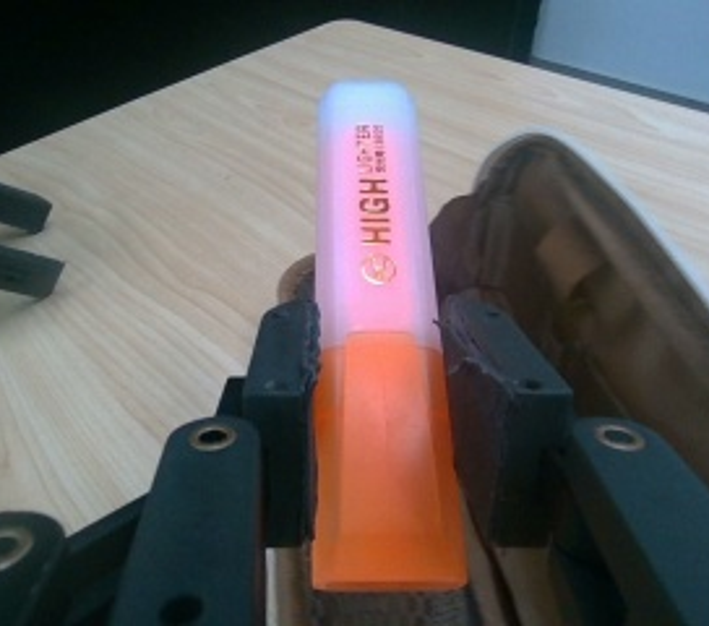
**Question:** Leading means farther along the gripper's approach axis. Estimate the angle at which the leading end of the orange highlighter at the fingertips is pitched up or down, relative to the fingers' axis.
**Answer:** Up by 42 degrees.

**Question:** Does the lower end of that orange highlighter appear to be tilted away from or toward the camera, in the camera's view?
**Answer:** Toward the camera.

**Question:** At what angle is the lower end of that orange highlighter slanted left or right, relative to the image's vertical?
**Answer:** Right by 2 degrees.

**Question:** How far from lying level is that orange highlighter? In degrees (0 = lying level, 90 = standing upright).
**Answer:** 16 degrees.

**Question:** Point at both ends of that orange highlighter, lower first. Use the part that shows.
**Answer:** (x=388, y=590) and (x=367, y=80)

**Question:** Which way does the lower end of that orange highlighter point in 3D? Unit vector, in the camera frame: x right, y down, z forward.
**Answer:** [0.02, 0.87, -0.50]

